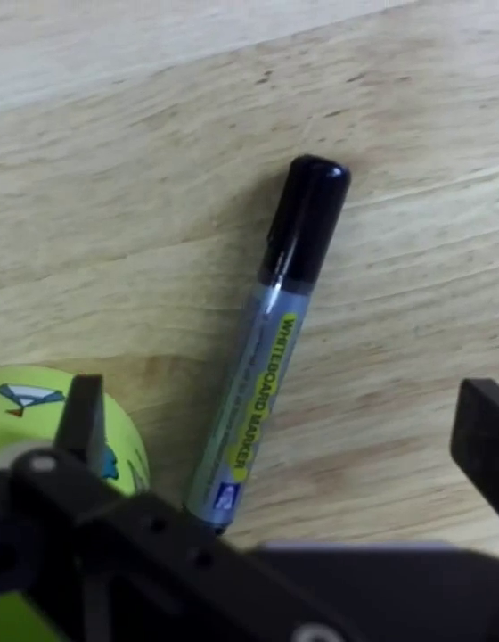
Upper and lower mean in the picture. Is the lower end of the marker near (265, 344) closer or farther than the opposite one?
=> farther
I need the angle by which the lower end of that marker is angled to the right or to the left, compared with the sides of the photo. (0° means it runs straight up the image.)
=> left by 17 degrees
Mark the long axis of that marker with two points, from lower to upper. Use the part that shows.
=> (207, 528) and (324, 158)
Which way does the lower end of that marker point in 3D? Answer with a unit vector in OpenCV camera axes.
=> x=-0.28, y=0.93, z=0.23
